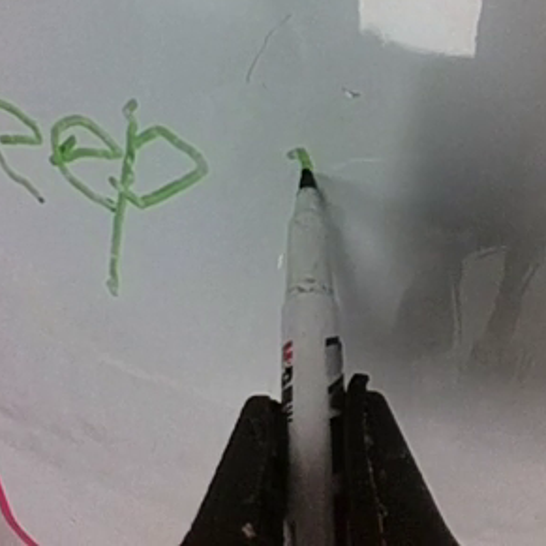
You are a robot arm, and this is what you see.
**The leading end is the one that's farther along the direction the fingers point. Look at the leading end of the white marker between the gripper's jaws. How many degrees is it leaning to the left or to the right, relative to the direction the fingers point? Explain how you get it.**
Ends: upper 308,167; lower 315,545
Axis, lower to upper (right, down, forward): x=0.04, y=-0.62, z=0.79
Fingers: x=0.05, y=-0.67, z=0.74
Result: 1° left

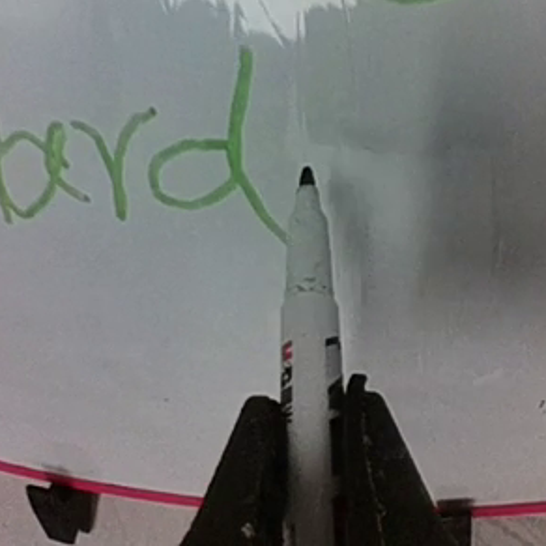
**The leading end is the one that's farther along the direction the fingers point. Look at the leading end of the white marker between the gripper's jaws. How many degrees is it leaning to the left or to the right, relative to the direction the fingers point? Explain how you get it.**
Ends: upper 305,167; lower 313,545
Axis, lower to upper (right, down, forward): x=0.03, y=-0.71, z=0.71
Fingers: x=0.04, y=-0.67, z=0.74
Result: 1° left

